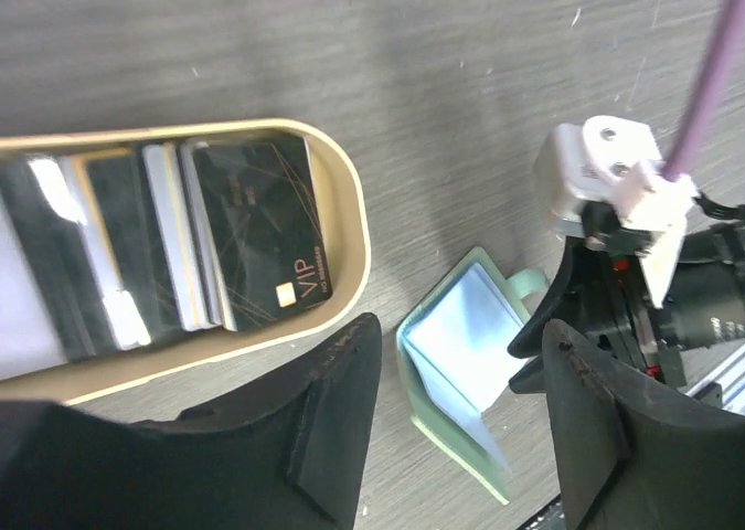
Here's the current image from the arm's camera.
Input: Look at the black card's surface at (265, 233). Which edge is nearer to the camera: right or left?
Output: the left edge
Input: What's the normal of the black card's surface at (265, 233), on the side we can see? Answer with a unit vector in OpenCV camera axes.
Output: x=0.58, y=0.12, z=-0.81
